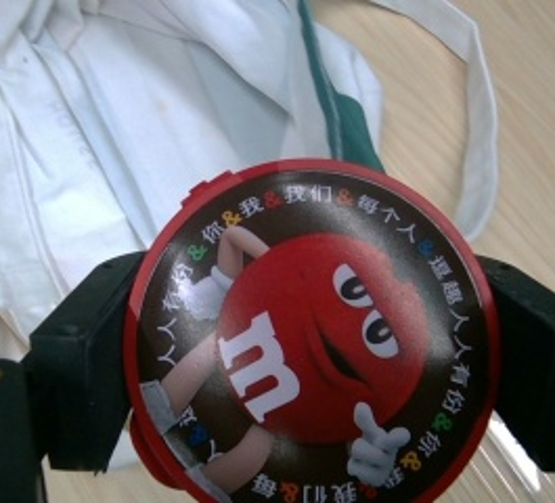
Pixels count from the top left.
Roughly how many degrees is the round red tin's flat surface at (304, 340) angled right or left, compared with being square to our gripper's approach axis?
0 deg
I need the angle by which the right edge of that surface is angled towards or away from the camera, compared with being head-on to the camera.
Away from the camera by 6 deg
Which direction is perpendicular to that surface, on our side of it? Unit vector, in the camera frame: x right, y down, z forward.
[0.04, -0.08, -1.00]
